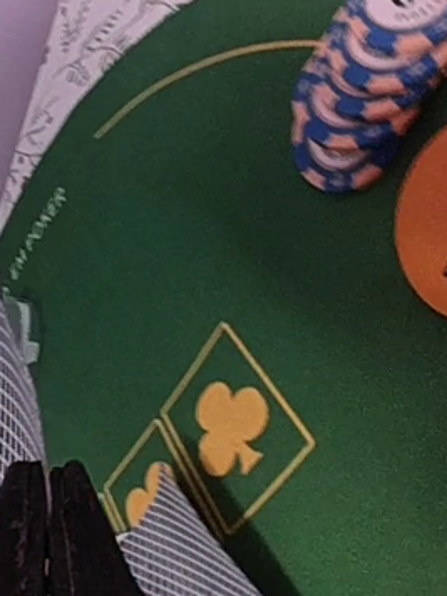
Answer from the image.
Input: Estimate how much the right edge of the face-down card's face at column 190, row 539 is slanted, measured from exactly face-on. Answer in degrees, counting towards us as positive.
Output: 55
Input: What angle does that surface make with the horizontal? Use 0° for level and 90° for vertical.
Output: 10 degrees
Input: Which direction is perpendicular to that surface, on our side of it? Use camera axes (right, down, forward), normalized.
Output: x=-0.80, y=-0.26, z=-0.54
